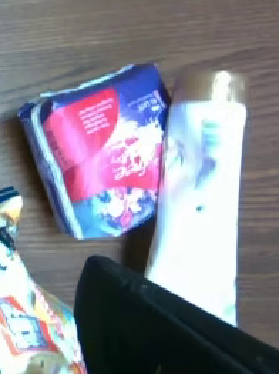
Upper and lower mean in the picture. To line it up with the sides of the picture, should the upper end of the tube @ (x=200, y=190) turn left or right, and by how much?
turn it 5 degrees left
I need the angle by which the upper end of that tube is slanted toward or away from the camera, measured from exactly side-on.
4 degrees away
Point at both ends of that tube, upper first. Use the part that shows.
(x=210, y=71) and (x=189, y=312)
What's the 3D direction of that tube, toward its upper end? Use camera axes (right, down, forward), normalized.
x=0.12, y=-0.99, z=0.05
